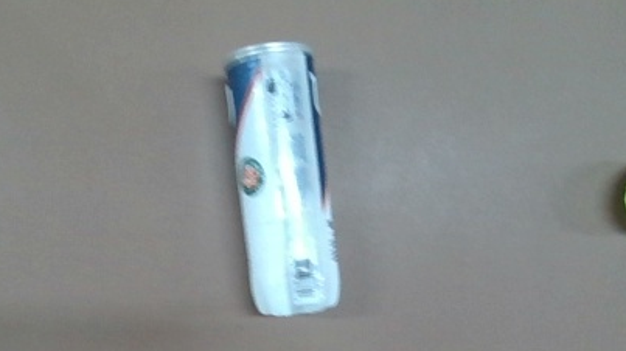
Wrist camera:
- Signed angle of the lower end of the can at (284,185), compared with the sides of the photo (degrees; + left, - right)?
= -8
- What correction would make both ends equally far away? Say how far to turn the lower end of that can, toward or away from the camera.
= turn it away from the camera by 3°
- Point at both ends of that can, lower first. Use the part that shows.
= (301,314) and (265,43)
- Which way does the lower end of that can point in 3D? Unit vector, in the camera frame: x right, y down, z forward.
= [0.13, 0.99, -0.06]
